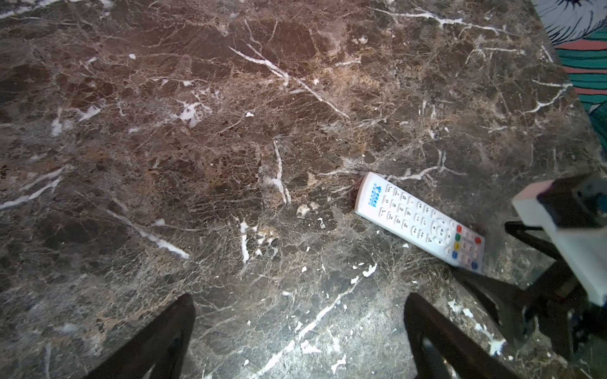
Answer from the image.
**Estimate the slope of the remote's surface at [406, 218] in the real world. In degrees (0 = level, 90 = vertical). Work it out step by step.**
Normal (right, down, forward): x=0.33, y=-0.17, z=-0.93
Up: x=0.26, y=-0.19, z=-0.95
Result: 4 deg

